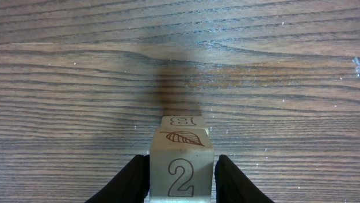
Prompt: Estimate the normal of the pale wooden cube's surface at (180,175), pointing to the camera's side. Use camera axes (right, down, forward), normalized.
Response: (0.04, 0.12, -0.99)

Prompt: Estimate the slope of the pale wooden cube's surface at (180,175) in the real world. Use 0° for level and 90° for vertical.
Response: 3 degrees

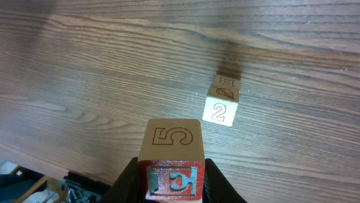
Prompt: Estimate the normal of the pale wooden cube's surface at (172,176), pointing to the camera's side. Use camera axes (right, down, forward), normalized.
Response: (-0.01, 0.42, -0.91)

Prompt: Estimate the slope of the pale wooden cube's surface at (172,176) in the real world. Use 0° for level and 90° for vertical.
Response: 17 degrees

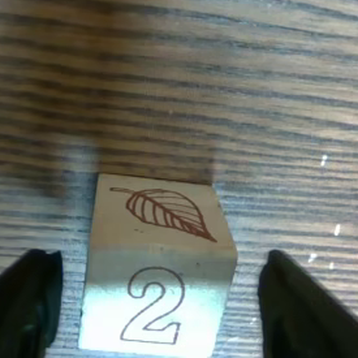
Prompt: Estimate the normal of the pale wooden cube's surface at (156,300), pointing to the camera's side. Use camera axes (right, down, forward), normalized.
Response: (0.11, 0.42, -0.90)

